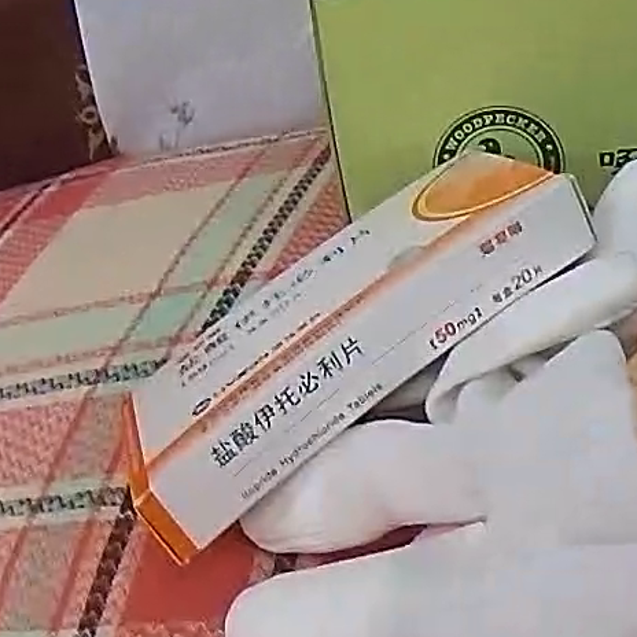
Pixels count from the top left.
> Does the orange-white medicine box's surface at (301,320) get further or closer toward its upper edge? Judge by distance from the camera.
further
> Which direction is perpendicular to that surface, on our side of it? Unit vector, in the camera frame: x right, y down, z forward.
[-0.52, -0.78, -0.34]
